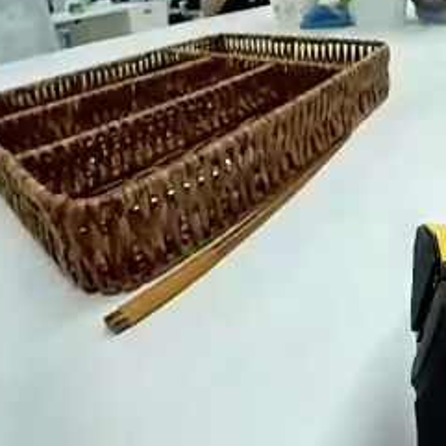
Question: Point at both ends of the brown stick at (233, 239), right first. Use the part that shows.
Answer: (347, 136) and (107, 326)

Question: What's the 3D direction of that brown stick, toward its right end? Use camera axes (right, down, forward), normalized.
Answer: (0.63, -0.48, 0.62)

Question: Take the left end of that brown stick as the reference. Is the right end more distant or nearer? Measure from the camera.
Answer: more distant

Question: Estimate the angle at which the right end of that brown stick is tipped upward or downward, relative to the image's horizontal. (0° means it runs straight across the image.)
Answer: up by 38°

